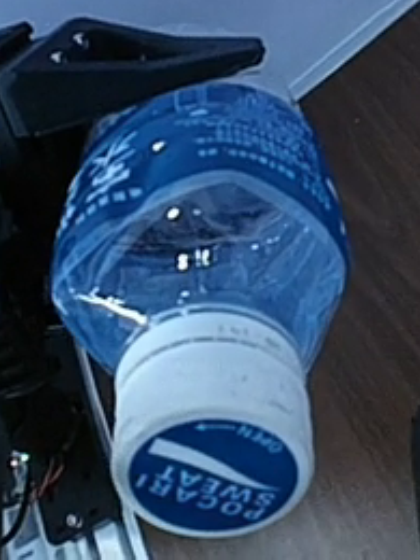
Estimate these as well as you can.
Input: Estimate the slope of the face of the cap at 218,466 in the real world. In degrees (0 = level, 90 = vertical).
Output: 61°
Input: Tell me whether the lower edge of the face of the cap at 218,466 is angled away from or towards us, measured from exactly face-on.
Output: Away from us
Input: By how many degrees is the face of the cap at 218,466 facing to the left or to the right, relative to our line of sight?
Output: To the left by 4°
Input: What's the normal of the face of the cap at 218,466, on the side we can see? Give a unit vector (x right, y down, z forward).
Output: (-0.06, 0.50, -0.86)
